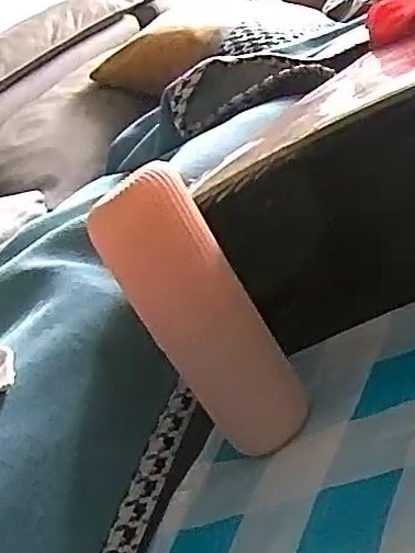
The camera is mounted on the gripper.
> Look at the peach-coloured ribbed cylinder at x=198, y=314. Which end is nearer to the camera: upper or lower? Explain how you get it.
Ends: lower x=284, y=443; upper x=120, y=183
Axis, upper to lower (right, down, forward): x=0.54, y=0.81, z=0.23
Result: The upper end.
